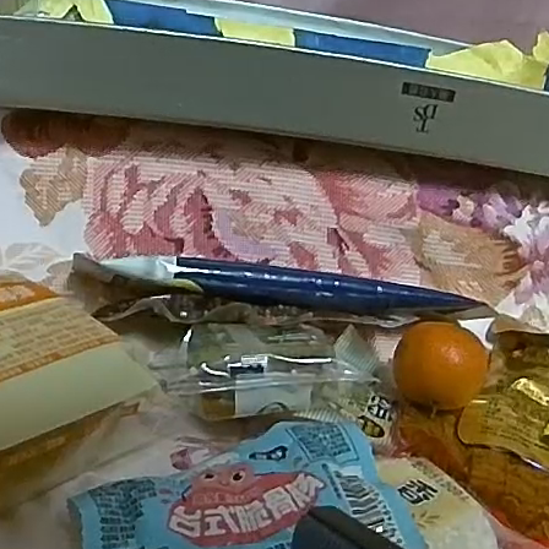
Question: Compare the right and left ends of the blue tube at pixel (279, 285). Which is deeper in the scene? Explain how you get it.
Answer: Ends: right (482, 309); left (73, 262)
Axis, left to right (right, down, forward): (0.97, 0.11, 0.22)
Result: the right end

